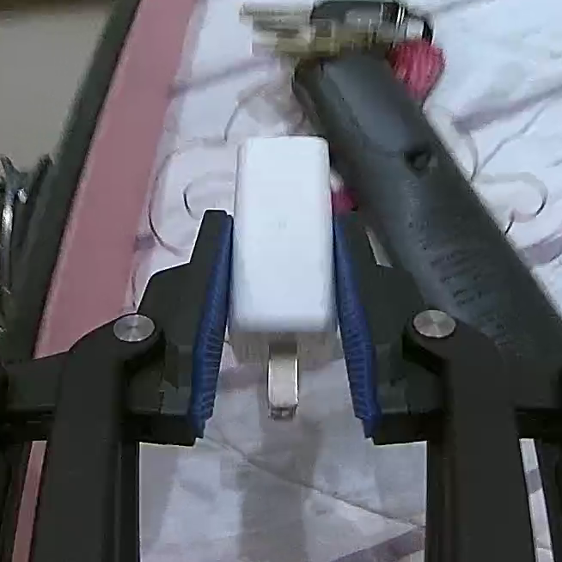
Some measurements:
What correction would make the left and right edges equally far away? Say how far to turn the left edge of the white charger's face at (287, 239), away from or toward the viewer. 0 deg
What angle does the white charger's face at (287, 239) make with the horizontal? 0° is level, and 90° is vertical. 4 deg
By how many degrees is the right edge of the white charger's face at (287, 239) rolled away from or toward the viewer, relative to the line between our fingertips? 1 deg toward
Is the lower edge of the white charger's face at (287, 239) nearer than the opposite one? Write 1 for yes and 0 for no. 1
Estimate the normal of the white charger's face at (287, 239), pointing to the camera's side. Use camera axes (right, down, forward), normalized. [-0.01, -0.35, -0.94]
